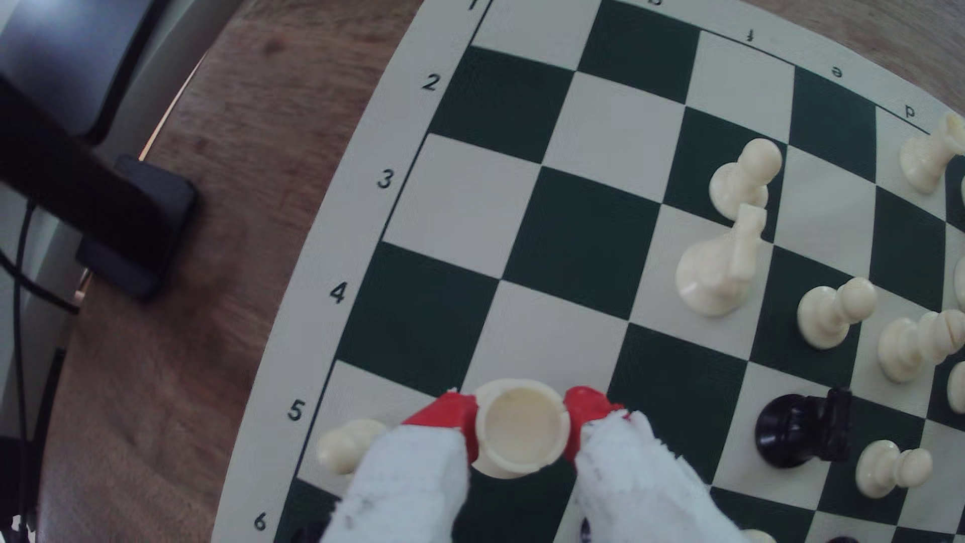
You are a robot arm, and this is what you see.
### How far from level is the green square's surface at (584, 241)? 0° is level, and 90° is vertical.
0 deg

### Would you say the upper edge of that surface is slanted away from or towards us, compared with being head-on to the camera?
away

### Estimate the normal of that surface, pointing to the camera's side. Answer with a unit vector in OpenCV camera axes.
[-0.08, -0.28, -0.96]

